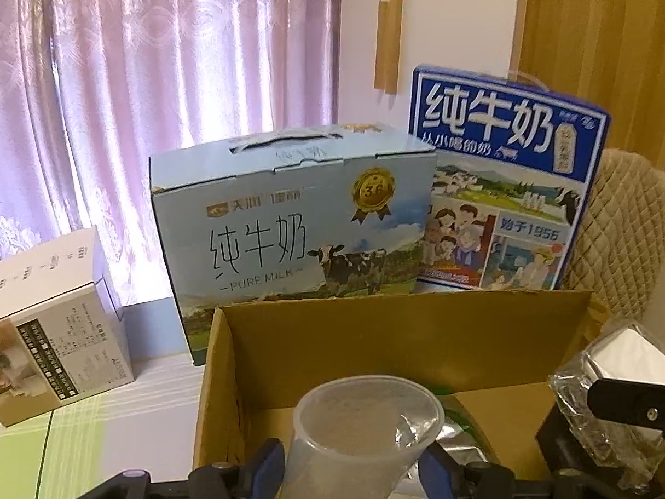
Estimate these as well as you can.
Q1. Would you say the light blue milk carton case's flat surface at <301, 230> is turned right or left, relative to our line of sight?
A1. right

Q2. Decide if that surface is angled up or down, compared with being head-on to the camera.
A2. down

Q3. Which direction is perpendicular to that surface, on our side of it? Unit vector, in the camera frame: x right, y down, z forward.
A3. x=0.40, y=0.47, z=-0.79

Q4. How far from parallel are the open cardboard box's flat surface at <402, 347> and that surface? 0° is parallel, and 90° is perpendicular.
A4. 18°

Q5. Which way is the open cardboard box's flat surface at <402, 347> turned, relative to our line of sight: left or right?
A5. right

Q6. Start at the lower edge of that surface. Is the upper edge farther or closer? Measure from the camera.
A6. closer

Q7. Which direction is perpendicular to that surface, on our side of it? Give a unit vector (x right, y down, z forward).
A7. x=0.10, y=0.51, z=-0.86

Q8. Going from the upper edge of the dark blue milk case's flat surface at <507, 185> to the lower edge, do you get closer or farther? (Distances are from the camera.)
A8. farther

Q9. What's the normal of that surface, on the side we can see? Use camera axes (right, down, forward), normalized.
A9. x=-0.27, y=0.48, z=-0.83

